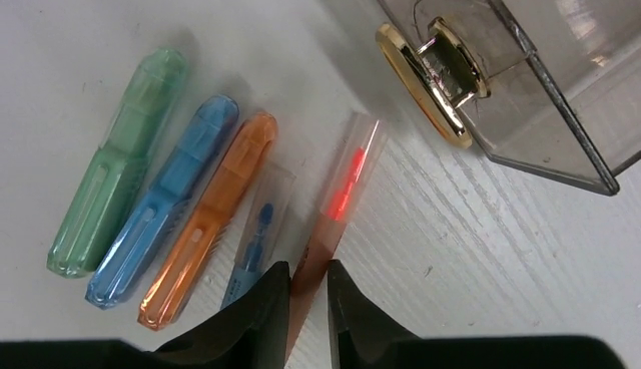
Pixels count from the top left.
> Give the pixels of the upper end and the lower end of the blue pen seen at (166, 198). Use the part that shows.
(228, 97) and (99, 307)
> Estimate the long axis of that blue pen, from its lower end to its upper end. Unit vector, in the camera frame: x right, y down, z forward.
[0.55, -0.83, -0.01]
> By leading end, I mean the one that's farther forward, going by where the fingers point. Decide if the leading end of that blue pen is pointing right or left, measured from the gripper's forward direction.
Right
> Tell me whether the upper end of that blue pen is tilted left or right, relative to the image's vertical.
Right
